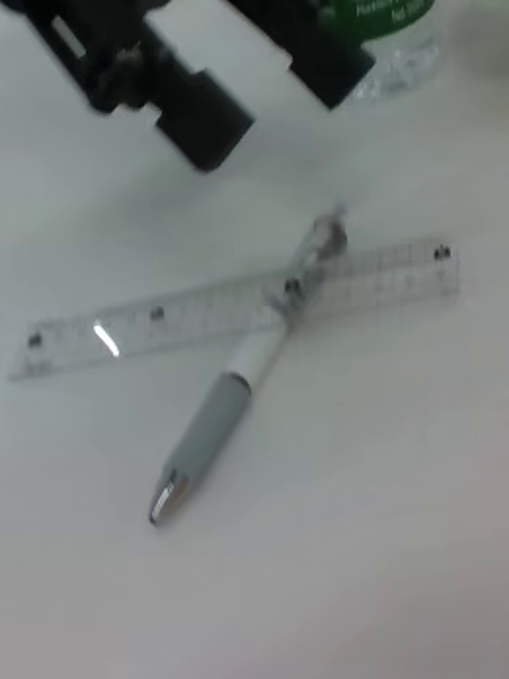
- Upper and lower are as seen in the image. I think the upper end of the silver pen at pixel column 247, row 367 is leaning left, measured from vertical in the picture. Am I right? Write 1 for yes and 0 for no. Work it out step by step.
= Ends: upper column 340, row 215; lower column 153, row 524
Result: 0
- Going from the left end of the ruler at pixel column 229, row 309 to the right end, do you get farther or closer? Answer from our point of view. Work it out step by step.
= Ends: right column 457, row 259; left column 6, row 359
Axis, left to right (right, down, forward): [0.97, -0.21, -0.14]
Result: Closer
